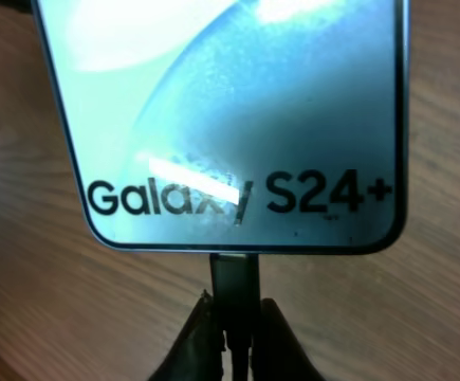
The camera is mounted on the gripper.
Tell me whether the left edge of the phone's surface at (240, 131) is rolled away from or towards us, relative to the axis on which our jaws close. away
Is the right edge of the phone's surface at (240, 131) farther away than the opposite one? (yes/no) no
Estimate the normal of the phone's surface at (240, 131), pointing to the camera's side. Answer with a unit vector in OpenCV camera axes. x=-0.24, y=0.28, z=-0.93
